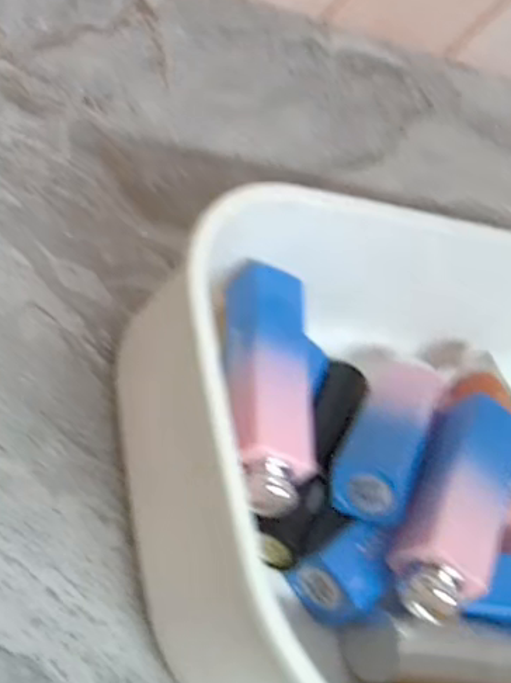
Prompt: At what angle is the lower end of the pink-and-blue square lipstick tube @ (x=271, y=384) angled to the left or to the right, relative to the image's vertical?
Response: Right by 5°.

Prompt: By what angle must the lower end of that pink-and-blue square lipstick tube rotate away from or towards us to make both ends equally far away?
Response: Turn it away from us by 32°.

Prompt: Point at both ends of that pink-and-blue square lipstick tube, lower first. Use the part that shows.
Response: (x=282, y=511) and (x=260, y=261)

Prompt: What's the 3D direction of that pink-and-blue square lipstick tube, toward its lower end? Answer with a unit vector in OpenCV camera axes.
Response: [0.05, 0.83, -0.55]

